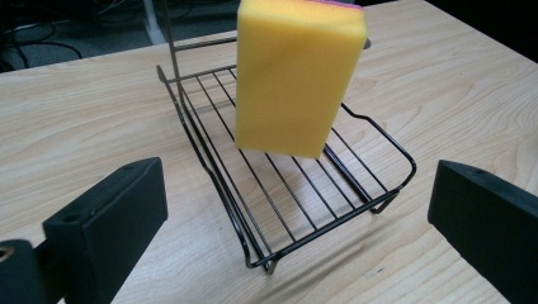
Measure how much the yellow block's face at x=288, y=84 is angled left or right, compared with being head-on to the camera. 1° left.
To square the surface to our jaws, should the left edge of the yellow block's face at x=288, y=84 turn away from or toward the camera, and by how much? Turn it 4° toward the camera.
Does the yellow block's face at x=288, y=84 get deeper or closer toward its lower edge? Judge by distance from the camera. Deeper.
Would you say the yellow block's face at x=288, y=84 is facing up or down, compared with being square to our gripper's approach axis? Down.
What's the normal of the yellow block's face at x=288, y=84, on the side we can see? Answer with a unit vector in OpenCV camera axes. [-0.06, 0.76, -0.65]
